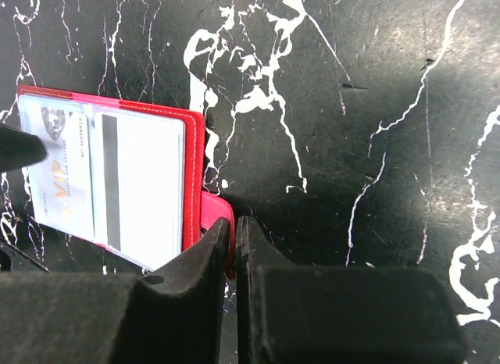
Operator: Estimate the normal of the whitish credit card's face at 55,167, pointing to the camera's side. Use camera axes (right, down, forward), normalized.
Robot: [-0.41, 0.23, -0.88]
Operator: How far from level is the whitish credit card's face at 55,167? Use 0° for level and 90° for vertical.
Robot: 3 deg
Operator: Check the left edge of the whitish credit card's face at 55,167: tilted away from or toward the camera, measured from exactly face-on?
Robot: away from the camera
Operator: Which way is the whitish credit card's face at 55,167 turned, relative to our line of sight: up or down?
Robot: down
